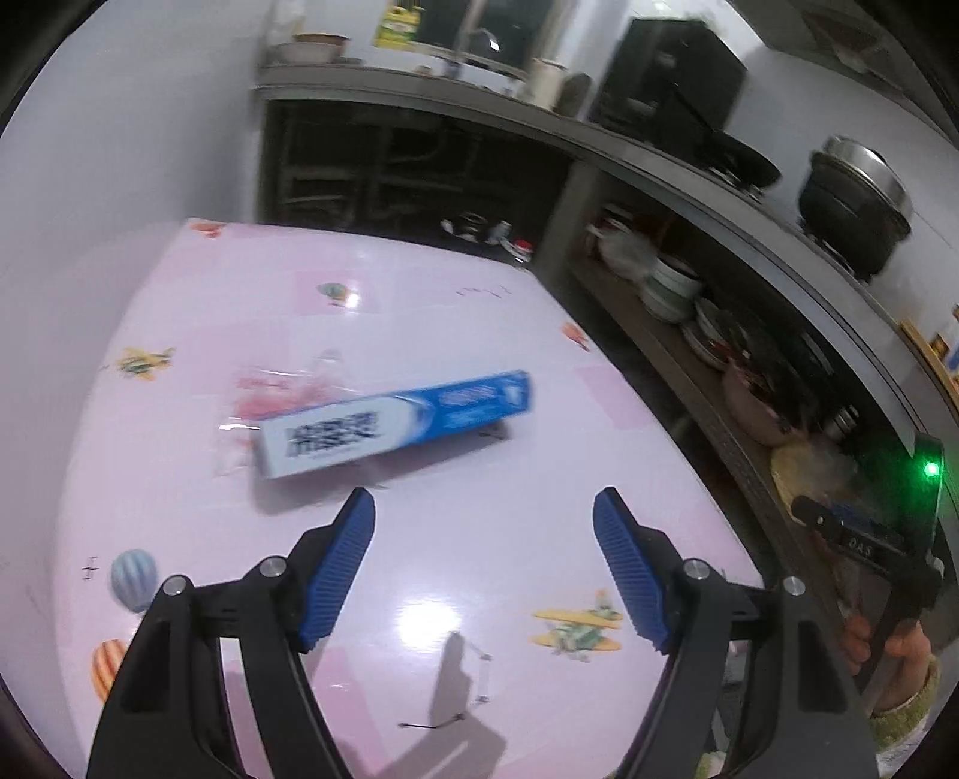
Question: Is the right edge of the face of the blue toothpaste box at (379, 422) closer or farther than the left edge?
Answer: Farther.

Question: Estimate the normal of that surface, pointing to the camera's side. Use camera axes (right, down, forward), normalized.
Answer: x=0.58, y=-0.07, z=-0.81

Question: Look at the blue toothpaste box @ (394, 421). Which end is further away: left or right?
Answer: The right end.

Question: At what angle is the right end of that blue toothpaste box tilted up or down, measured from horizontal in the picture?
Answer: 13 degrees up.

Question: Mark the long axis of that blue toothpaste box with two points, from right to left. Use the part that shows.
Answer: (531, 388) and (258, 453)

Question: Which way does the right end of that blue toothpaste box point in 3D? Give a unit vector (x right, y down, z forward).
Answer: x=0.79, y=-0.17, z=0.59

